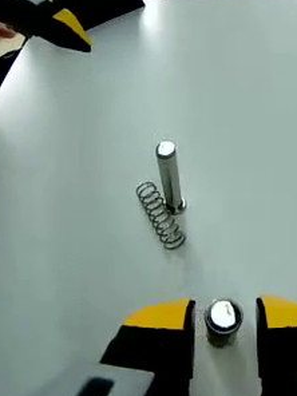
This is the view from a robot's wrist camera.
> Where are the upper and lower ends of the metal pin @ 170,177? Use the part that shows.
164,141 and 176,213
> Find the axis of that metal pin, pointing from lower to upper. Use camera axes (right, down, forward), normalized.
(-0.17, -0.58, -0.80)
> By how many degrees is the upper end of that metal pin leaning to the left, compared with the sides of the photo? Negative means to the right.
10
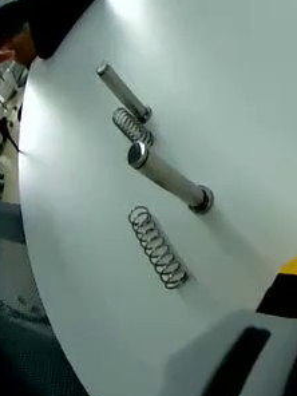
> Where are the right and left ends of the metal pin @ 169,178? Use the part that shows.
211,207 and 130,148
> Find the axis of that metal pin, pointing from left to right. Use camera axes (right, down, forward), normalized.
(0.64, 0.31, 0.71)
